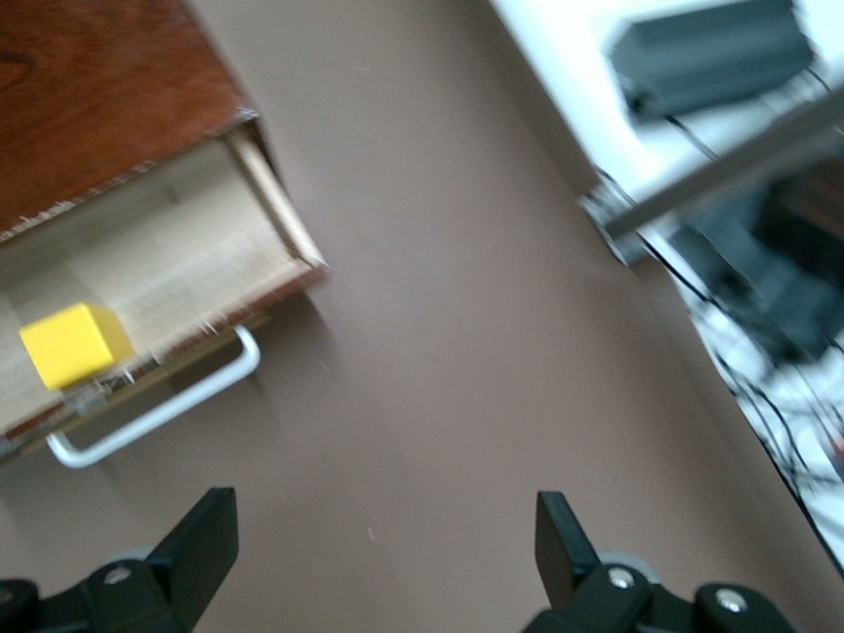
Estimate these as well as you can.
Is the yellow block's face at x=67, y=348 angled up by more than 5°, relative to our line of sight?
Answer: yes
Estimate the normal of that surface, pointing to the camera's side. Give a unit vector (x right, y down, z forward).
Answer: [0.17, -0.28, -0.95]
